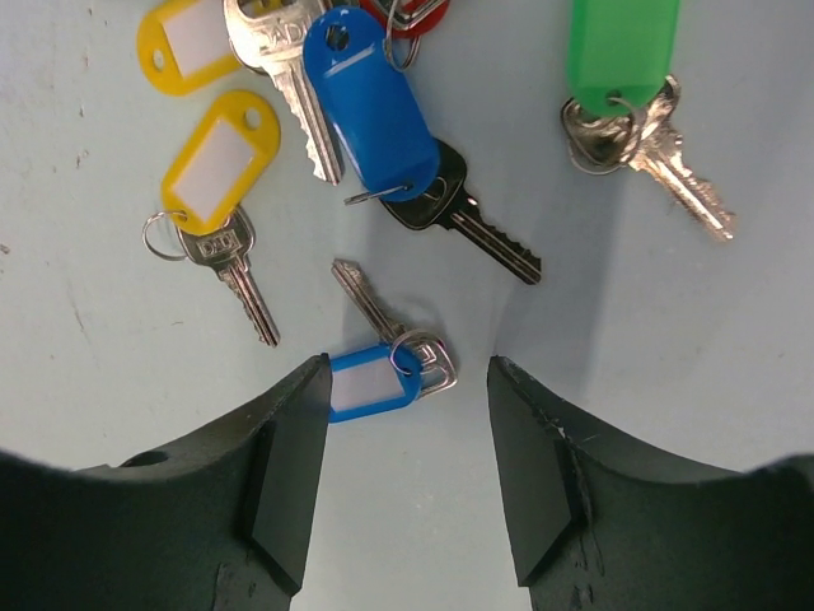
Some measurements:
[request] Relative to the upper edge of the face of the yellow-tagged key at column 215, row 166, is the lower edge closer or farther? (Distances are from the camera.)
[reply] Farther.
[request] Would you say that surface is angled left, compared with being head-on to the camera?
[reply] Yes.
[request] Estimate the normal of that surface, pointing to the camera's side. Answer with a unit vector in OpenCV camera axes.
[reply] [-0.21, 0.38, -0.90]
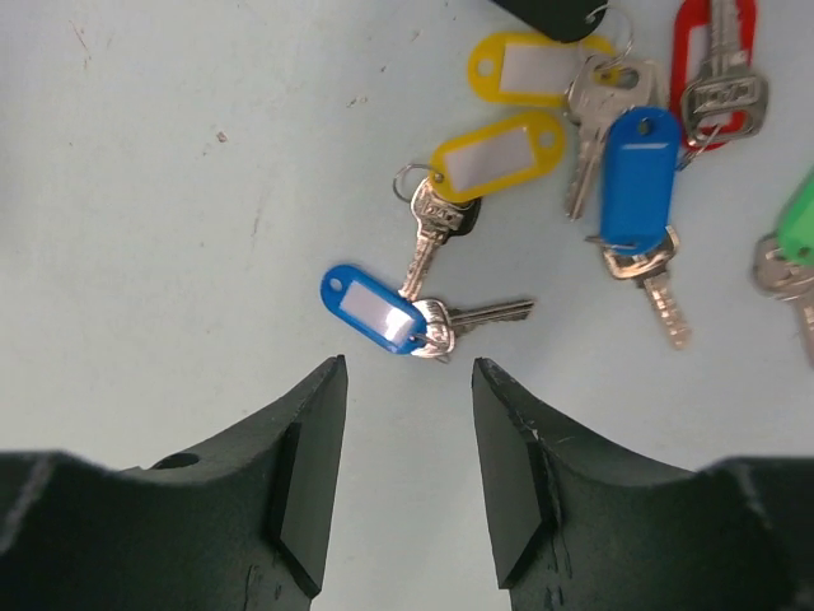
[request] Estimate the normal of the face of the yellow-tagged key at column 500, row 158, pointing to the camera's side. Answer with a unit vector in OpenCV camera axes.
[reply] [-0.18, 0.26, -0.95]
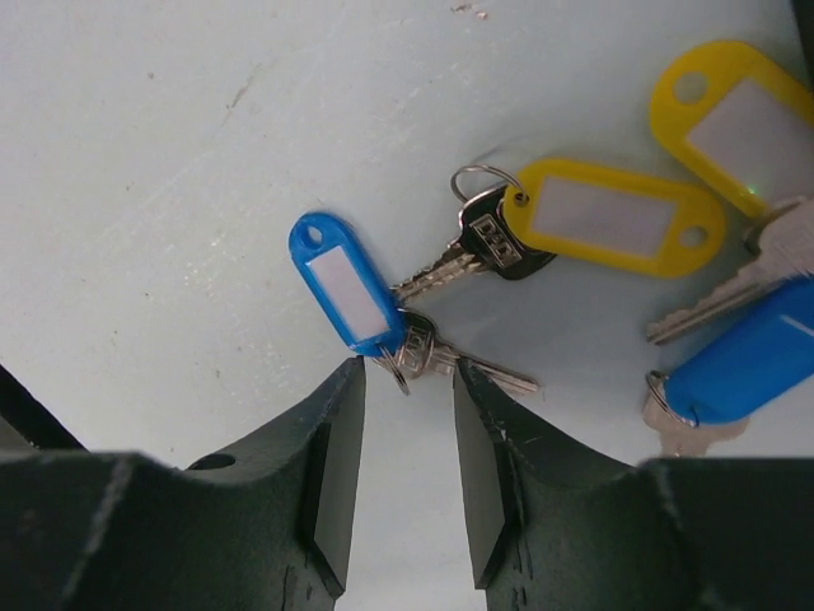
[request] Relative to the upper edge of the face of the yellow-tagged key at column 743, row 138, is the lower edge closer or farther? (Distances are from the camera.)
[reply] Farther.
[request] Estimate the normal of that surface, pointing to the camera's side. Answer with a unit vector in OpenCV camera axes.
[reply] [-0.36, 0.47, -0.81]
